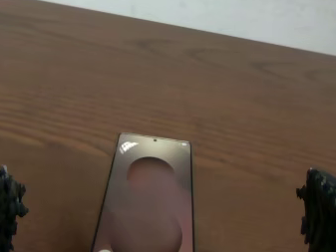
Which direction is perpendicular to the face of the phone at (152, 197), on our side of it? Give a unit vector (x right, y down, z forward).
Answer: x=0.18, y=-0.73, z=-0.66
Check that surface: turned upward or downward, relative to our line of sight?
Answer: upward
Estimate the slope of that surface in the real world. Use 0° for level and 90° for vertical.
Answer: 1 degree
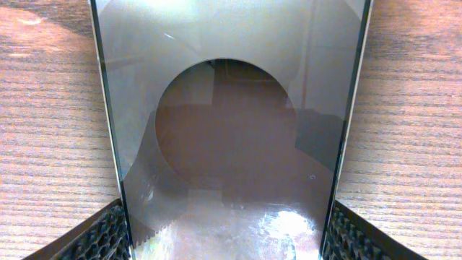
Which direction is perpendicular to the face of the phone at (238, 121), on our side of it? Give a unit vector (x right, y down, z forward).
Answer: x=-0.02, y=0.30, z=-0.95
